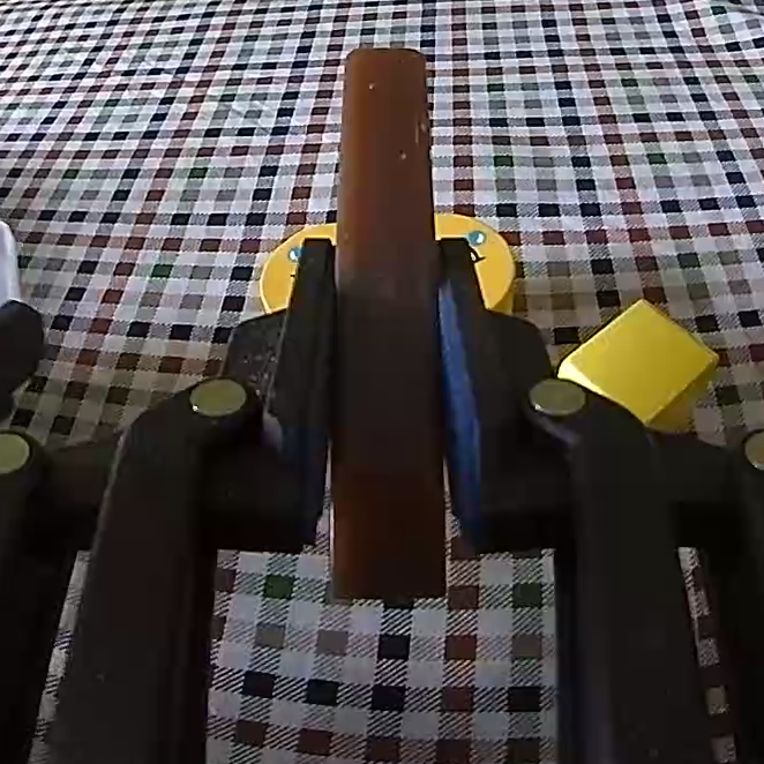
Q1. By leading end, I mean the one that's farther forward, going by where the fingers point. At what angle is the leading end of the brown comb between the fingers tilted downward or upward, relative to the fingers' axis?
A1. 30° upward

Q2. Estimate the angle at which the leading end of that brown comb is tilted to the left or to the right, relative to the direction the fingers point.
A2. 0°

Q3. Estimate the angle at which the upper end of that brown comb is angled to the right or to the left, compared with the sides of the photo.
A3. 1° to the left

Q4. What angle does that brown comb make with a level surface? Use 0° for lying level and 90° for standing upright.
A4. 11°

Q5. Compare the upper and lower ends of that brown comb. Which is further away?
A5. the upper end

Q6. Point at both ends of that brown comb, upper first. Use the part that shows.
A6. column 384, row 47 and column 390, row 602

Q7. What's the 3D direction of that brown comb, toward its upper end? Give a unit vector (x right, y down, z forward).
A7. [-0.01, -0.94, 0.35]

